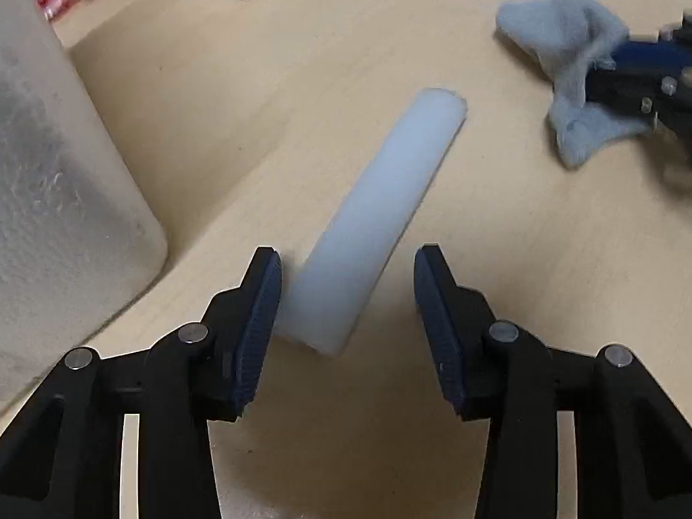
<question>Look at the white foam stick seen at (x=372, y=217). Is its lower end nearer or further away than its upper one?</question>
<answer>nearer</answer>
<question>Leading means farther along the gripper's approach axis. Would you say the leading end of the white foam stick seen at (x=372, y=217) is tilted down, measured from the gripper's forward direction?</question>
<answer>no</answer>
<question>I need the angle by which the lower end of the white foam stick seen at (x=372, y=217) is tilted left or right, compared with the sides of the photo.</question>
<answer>left by 31 deg</answer>
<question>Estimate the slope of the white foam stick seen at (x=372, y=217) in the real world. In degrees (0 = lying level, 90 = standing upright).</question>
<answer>3 deg</answer>
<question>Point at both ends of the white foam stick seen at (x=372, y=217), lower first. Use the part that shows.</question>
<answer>(x=294, y=343) and (x=445, y=88)</answer>
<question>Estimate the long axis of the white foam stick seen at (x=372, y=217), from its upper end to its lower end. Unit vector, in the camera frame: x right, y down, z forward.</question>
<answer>[-0.51, 0.84, -0.19]</answer>
